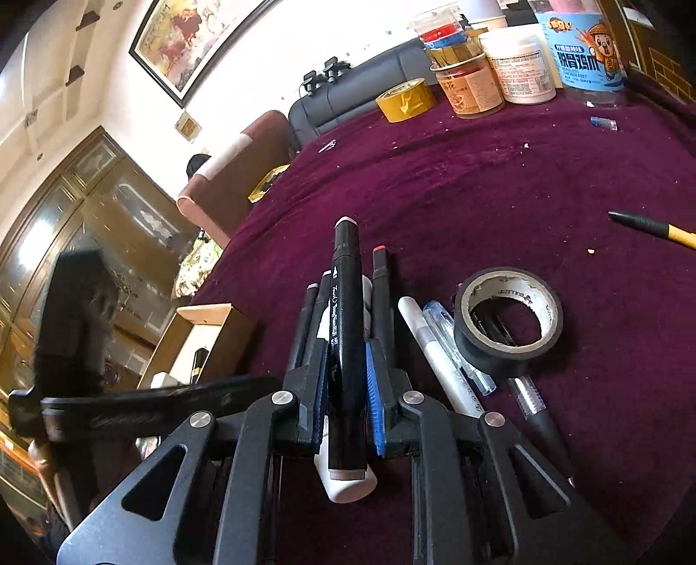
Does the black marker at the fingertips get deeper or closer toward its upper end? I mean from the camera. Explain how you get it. Ends: upper column 346, row 217; lower column 347, row 480
Axis, lower to upper (right, down, forward): [-0.01, -0.80, 0.60]
Result: deeper
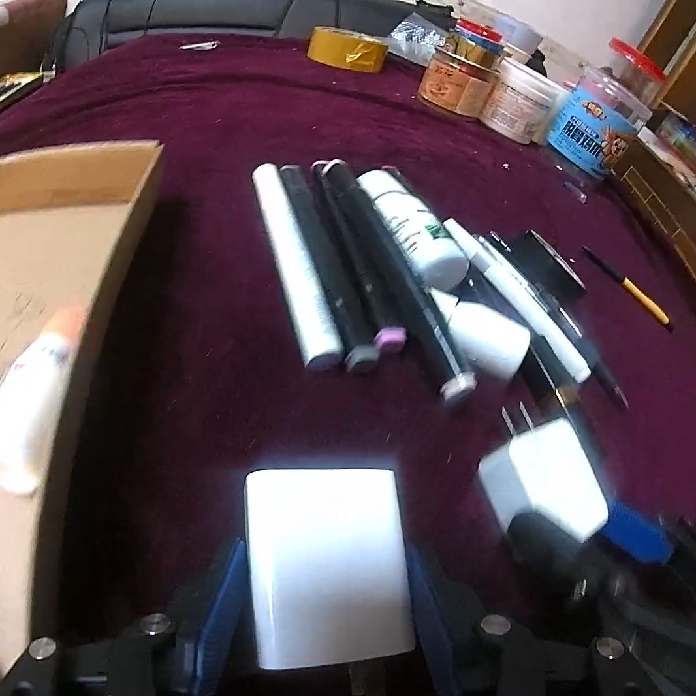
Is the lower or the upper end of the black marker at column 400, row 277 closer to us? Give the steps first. Ends: lower column 463, row 396; upper column 327, row 164
Axis, upper to lower (right, down, forward): [0.36, 0.82, -0.44]
Result: the lower end
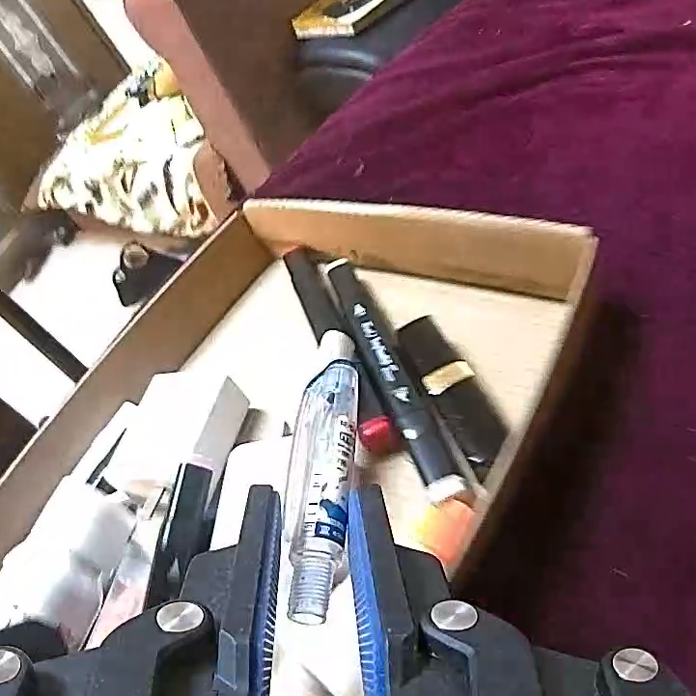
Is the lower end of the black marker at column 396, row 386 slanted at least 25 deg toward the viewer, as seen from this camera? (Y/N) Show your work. Ends: lower column 457, row 509; upper column 333, row 264
Axis, upper to lower (right, down, forward): [0.28, 0.62, -0.74]
Result: Y
